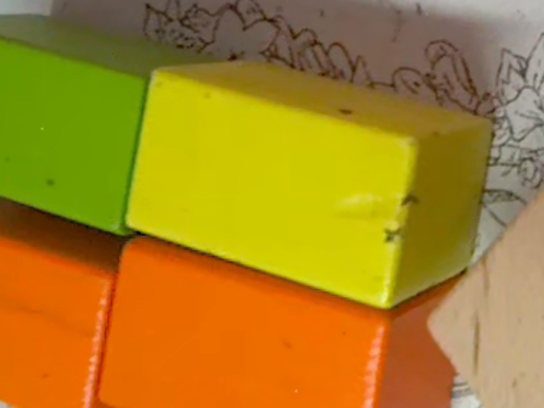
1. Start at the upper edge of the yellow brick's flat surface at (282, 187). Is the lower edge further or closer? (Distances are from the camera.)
further
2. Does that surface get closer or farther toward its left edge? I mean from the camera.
farther
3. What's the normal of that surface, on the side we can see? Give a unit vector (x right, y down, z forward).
x=-0.63, y=0.14, z=-0.76
